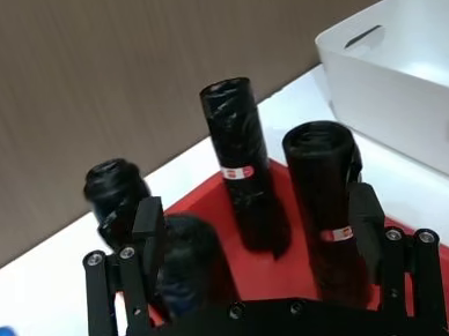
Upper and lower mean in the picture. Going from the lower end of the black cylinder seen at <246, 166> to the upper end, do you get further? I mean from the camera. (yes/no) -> no
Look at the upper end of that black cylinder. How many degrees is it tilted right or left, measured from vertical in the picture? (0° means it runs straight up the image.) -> 15° left
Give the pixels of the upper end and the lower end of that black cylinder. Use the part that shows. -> <222, 80> and <271, 258>
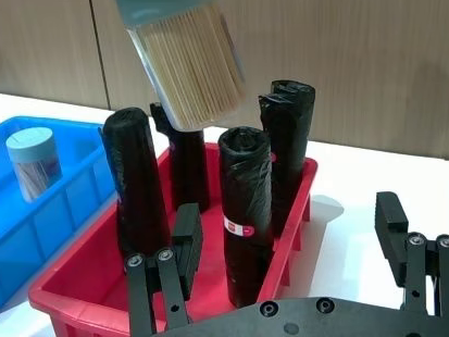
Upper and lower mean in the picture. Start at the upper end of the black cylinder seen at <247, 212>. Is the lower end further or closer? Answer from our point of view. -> further
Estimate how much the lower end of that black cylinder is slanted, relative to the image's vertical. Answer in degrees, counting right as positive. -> 0
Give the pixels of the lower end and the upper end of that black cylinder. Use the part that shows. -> <247, 306> and <246, 127>
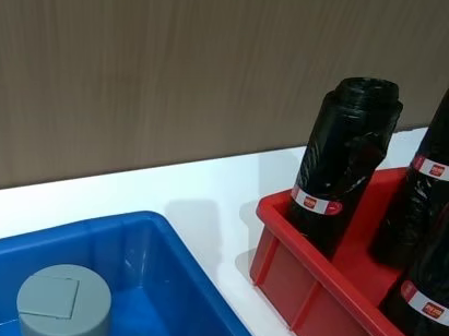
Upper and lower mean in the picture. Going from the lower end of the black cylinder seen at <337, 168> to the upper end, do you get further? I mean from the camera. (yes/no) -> no
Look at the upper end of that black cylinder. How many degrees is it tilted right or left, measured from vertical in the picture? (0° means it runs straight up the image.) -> 23° right
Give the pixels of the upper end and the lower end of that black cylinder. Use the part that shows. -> <375, 79> and <303, 248>
